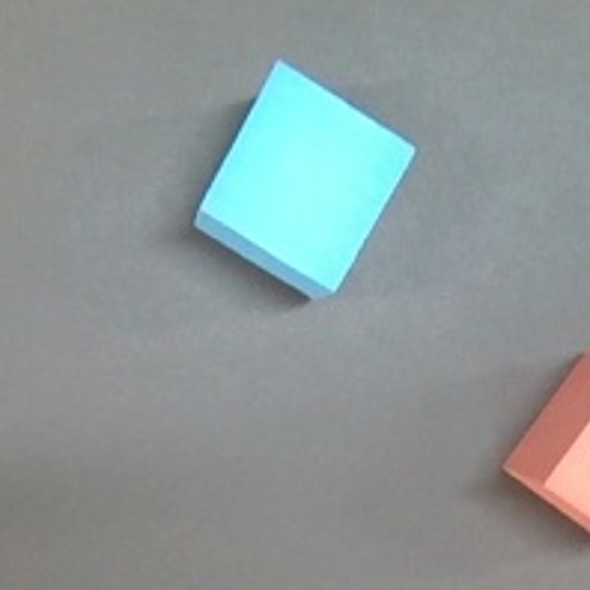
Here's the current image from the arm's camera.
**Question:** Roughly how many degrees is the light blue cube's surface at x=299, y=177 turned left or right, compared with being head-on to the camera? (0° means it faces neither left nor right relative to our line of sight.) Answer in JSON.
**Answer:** {"direction": "right", "degrees": 6}

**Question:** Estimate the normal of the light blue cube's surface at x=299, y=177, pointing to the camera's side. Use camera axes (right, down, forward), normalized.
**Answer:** x=0.10, y=-0.03, z=-0.99

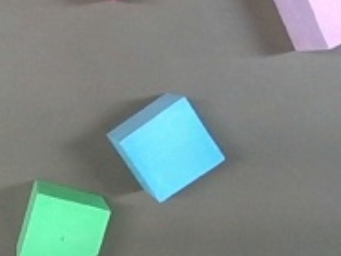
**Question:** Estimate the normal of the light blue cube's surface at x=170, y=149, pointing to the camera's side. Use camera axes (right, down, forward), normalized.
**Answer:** x=0.23, y=0.09, z=-0.97

